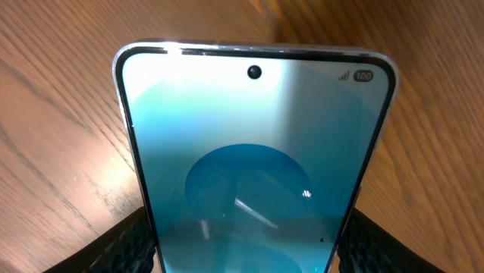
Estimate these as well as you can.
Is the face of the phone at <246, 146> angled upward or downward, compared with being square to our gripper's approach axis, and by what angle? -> 4° down
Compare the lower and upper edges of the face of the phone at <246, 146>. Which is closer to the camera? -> upper
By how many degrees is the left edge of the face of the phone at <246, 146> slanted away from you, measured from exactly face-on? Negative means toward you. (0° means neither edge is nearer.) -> 2
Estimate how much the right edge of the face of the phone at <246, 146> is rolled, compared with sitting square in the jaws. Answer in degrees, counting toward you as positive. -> 2
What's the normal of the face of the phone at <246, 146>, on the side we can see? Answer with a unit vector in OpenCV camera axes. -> x=-0.04, y=0.49, z=-0.87
